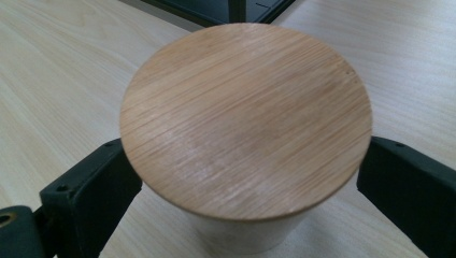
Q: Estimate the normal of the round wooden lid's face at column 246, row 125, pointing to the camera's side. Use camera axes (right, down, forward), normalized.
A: [-0.05, -0.55, -0.83]
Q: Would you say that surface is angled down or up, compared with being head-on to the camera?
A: Up
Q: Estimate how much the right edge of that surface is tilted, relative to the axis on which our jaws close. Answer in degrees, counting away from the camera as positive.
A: -4
